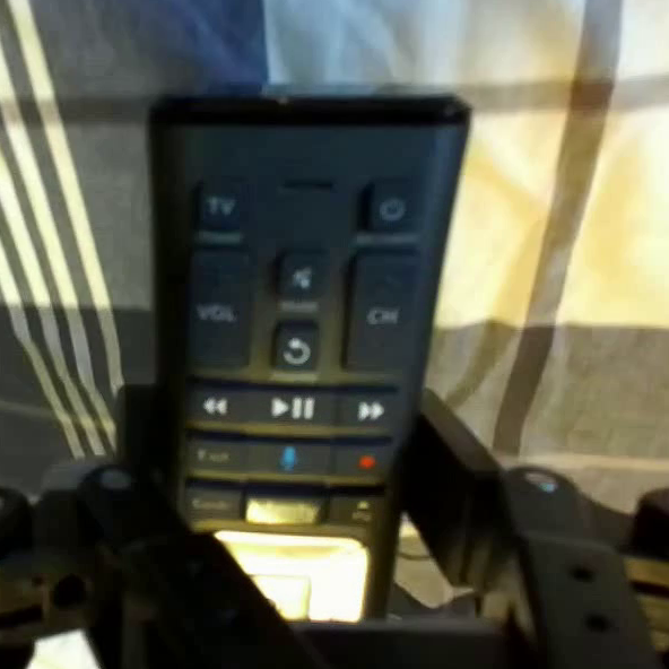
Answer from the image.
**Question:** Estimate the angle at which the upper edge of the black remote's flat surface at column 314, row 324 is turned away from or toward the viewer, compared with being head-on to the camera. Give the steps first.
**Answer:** Normal (right, down, forward): (0.15, 0.36, -0.92)
Result: 21 degrees toward

